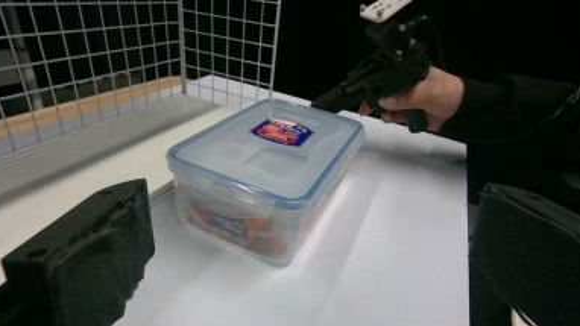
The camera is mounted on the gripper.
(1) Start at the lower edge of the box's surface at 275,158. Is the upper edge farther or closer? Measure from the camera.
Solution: farther
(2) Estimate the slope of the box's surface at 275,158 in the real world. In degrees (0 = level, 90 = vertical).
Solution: 1 degree
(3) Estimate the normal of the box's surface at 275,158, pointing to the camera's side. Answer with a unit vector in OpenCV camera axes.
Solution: (0.12, -0.86, -0.49)
